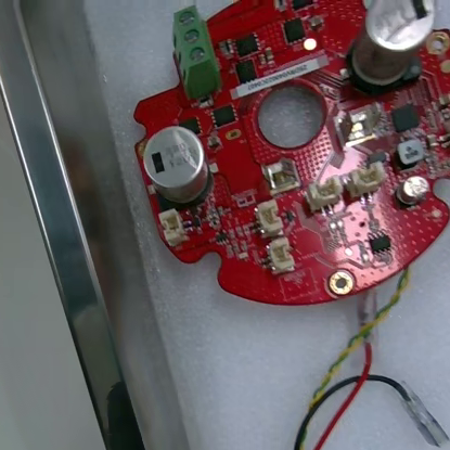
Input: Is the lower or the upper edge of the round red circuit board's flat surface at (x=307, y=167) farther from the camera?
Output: the upper edge
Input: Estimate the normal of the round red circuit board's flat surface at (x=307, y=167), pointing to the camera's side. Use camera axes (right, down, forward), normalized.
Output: [-0.07, -0.24, -0.97]
